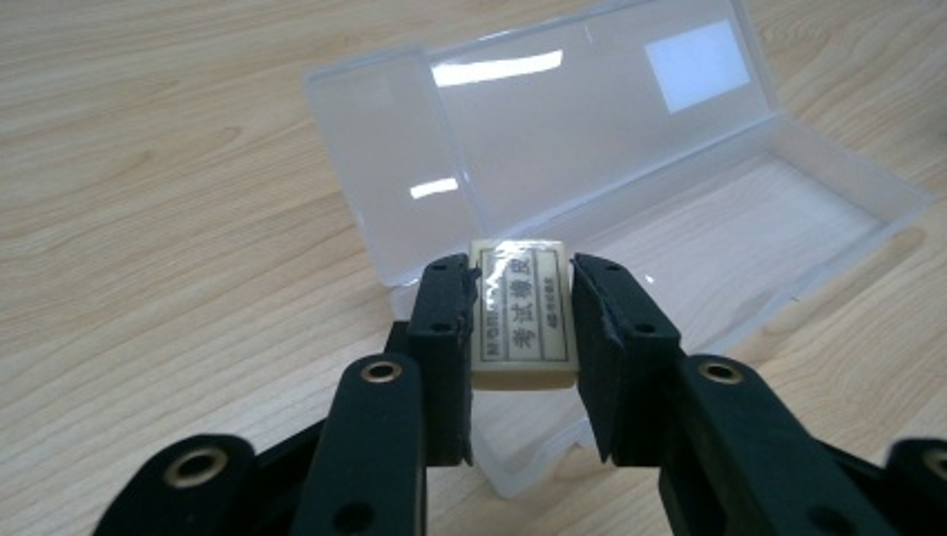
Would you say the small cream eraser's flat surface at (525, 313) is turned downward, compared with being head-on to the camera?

No.

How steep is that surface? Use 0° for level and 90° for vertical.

5°.

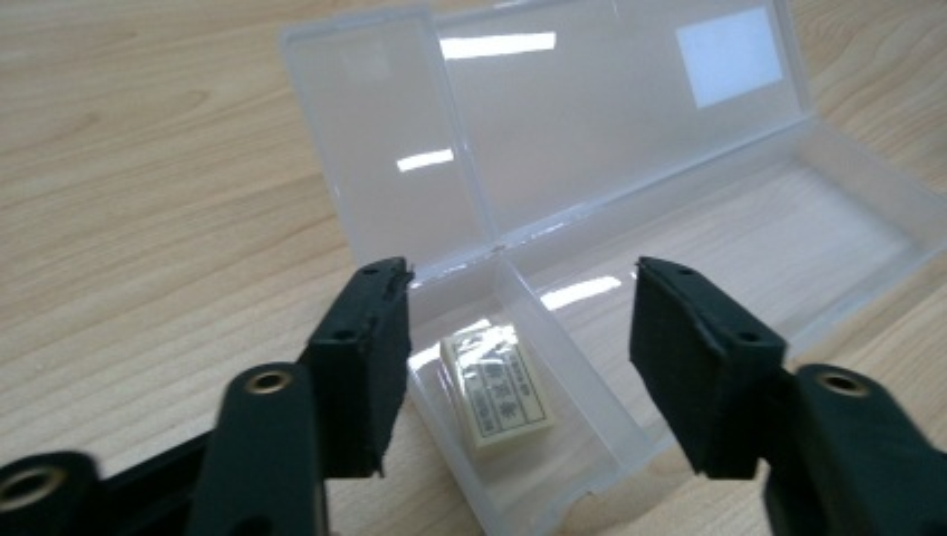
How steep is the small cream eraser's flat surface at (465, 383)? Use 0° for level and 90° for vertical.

3°.

